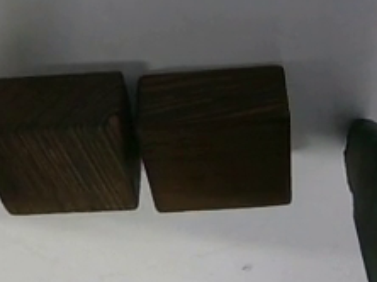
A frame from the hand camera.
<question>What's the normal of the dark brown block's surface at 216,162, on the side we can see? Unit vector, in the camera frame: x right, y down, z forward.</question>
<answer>[0.01, 0.74, -0.67]</answer>
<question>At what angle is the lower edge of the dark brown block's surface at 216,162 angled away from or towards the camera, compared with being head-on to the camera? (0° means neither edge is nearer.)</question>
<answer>50 degrees away</answer>
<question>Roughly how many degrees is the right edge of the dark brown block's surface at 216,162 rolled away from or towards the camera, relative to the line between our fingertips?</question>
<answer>1 degree away</answer>
